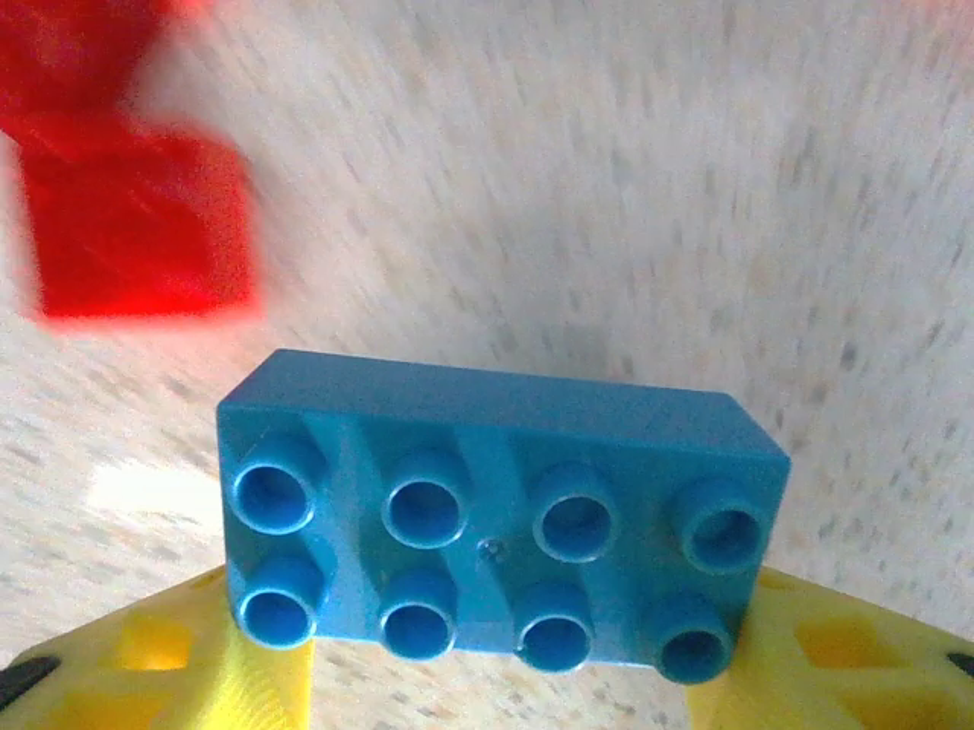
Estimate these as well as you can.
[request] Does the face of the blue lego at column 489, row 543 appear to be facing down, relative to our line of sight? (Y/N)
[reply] Y
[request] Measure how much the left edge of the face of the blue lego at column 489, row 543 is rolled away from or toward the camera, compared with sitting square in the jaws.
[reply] away from the camera by 1 deg
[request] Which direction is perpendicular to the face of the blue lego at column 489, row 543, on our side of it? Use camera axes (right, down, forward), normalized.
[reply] (-0.03, 0.34, -0.94)
